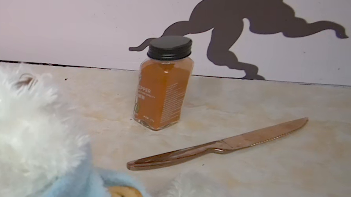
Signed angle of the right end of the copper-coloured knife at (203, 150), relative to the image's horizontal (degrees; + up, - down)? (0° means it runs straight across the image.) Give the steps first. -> Ends: right (310, 124); left (127, 168)
Result: 14
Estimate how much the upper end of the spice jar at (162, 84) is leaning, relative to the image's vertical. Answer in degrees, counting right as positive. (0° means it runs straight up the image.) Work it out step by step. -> Ends: upper (174, 35); lower (152, 130)
Result: 13
